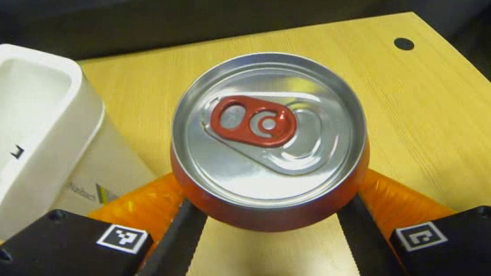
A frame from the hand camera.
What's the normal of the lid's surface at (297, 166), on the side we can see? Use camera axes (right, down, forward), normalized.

[-0.13, -0.19, -0.97]

